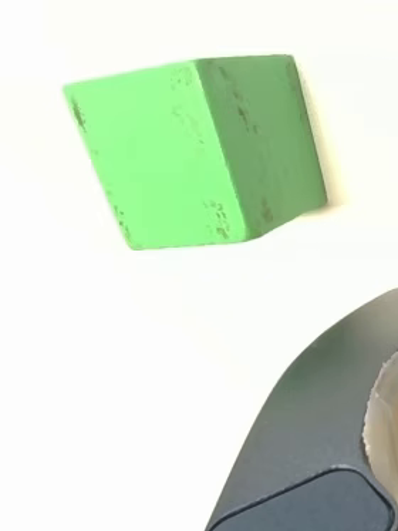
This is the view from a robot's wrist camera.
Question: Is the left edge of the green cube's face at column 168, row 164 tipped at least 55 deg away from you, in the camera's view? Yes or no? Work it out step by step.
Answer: Normal (right, down, forward): [-0.59, 0.36, -0.72]
Result: No.

